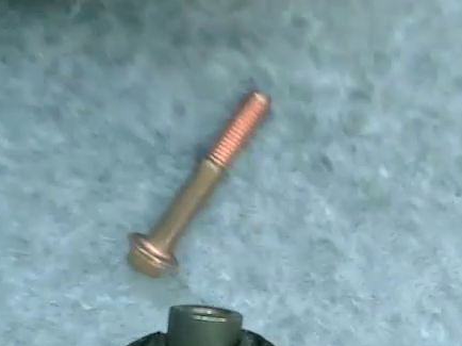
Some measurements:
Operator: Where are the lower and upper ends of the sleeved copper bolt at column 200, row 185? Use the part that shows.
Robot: column 139, row 271 and column 264, row 94
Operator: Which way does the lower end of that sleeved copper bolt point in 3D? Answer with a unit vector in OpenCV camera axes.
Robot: (-0.59, 0.81, 0.03)
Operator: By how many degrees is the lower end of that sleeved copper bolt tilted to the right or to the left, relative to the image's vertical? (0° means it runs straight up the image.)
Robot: left by 35°
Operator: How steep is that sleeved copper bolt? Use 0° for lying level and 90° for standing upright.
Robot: 5°
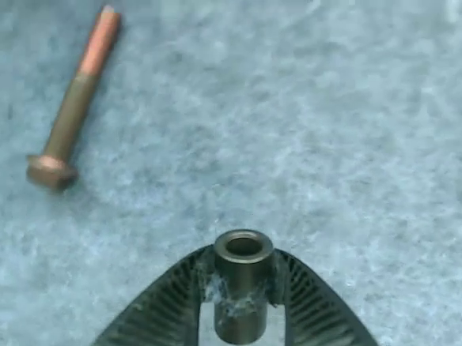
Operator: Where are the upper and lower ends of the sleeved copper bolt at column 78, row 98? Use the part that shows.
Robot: column 113, row 8 and column 44, row 187
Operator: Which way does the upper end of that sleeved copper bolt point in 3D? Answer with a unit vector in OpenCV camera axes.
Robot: (0.38, -0.92, -0.05)
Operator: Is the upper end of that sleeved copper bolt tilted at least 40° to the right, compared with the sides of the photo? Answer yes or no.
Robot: no
